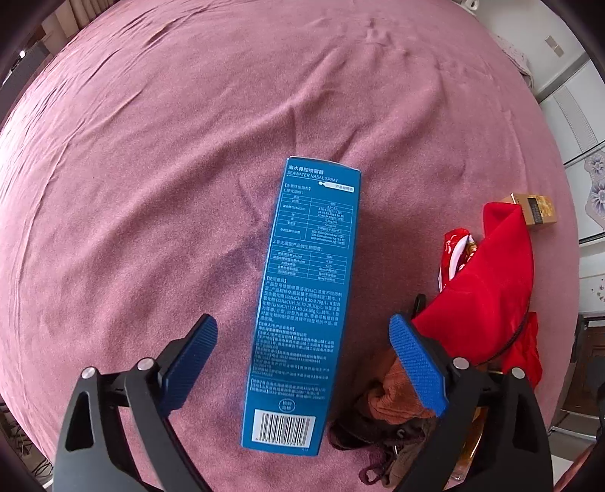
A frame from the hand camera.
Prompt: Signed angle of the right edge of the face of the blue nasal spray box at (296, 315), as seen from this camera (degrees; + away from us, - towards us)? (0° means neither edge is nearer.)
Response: 3

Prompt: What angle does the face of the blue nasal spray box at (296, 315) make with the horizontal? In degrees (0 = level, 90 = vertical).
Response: 2°

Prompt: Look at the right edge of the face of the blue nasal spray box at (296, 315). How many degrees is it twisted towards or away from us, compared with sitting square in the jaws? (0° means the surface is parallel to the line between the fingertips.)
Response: 4° away

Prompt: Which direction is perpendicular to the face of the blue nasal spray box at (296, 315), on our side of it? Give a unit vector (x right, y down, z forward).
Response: (0.09, -0.22, -0.97)

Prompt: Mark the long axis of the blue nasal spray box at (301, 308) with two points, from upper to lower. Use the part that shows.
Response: (323, 160) and (277, 453)

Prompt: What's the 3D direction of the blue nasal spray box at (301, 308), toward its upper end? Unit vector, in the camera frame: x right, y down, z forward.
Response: (0.15, -0.96, 0.24)

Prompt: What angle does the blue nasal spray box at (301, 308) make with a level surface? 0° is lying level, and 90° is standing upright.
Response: 2°

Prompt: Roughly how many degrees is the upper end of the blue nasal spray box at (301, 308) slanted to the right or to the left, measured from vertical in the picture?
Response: 9° right

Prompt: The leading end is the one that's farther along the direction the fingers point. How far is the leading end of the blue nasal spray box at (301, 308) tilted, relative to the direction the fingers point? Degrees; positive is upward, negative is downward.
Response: 63

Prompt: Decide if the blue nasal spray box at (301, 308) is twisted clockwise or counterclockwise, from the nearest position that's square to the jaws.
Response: CW

